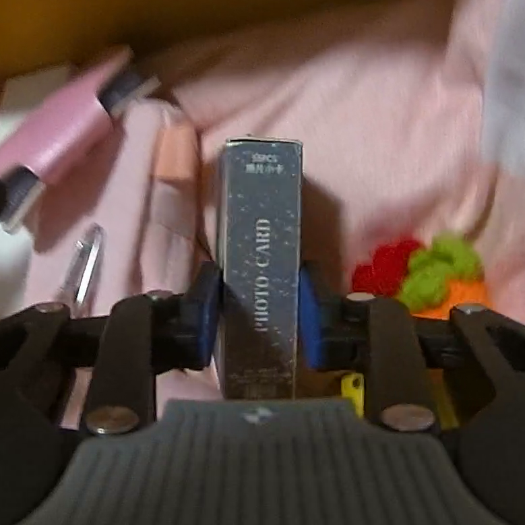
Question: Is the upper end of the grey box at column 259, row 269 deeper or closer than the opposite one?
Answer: Closer.

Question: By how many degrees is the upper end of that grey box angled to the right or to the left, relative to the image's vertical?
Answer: Right by 2 deg.

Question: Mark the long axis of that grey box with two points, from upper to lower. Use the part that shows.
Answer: column 262, row 138 and column 255, row 399

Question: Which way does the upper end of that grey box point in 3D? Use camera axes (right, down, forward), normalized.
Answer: x=0.03, y=-0.99, z=-0.16

